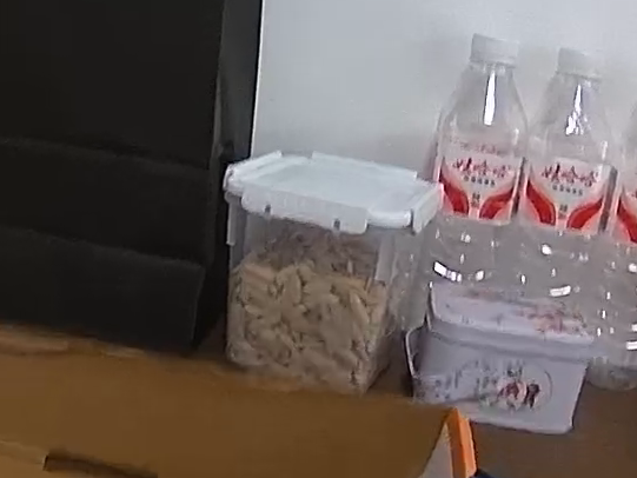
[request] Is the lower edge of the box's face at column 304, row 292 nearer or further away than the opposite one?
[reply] further away
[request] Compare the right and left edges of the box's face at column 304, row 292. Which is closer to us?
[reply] right
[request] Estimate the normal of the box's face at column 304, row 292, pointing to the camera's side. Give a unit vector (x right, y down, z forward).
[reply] x=-0.29, y=0.24, z=-0.93
